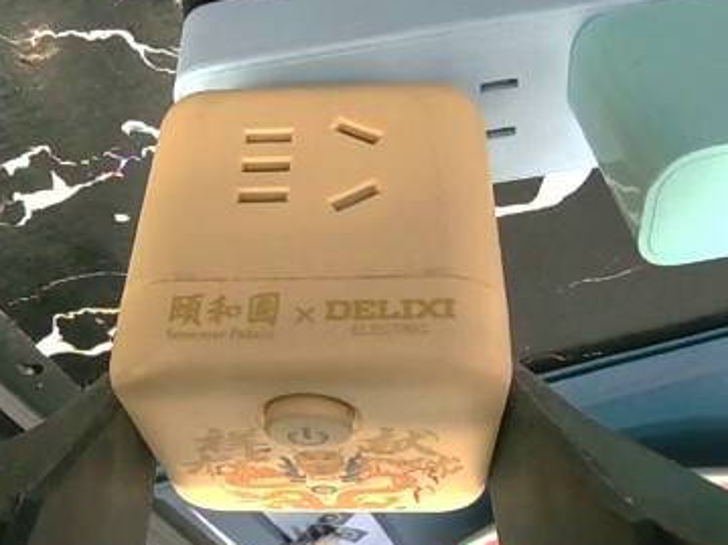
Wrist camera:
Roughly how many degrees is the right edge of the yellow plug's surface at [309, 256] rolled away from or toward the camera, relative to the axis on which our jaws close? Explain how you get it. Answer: Normal (right, down, forward): (-0.03, -0.60, -0.80)
Line between the fingertips: (1.00, -0.01, 0.04)
Result: 3 degrees toward
